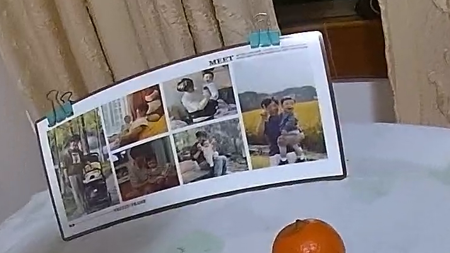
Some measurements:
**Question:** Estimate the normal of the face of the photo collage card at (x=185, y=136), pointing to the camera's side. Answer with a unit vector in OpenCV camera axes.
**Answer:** [-0.22, -0.09, -0.97]

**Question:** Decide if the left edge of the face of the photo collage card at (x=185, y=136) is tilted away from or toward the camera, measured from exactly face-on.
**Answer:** away from the camera

